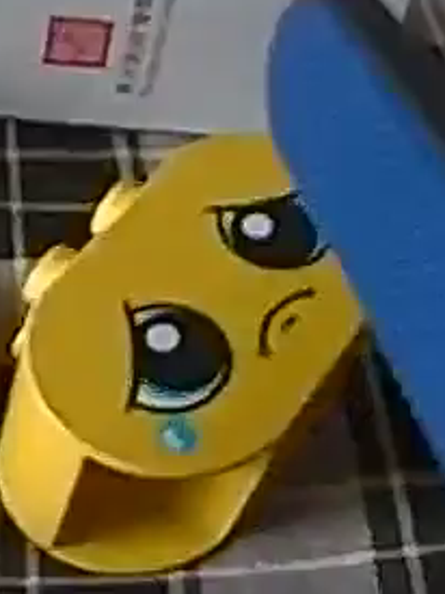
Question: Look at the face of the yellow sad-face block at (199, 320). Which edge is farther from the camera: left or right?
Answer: the right edge

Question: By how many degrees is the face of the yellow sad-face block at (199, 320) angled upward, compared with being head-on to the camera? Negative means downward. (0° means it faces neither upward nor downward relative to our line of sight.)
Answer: 35

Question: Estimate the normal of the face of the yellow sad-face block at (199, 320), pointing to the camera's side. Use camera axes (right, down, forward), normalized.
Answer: [0.21, -0.57, -0.79]

